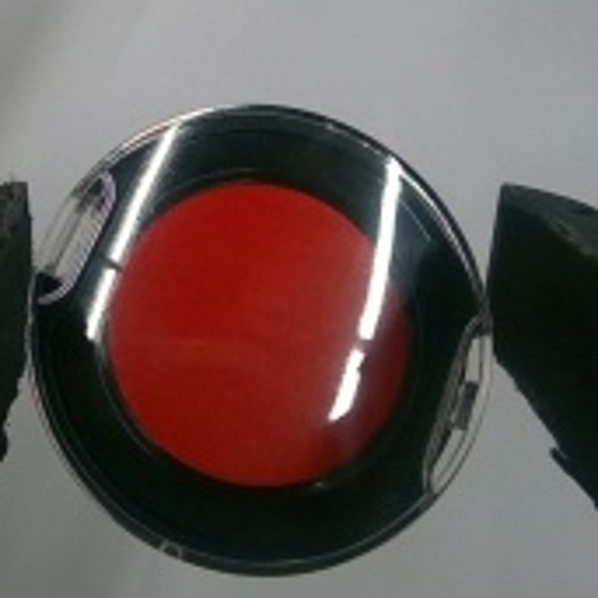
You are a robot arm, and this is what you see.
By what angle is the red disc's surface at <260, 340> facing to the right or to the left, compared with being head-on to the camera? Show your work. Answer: Normal (right, down, forward): x=0.22, y=-0.20, z=-0.96
Result: 10 deg to the right
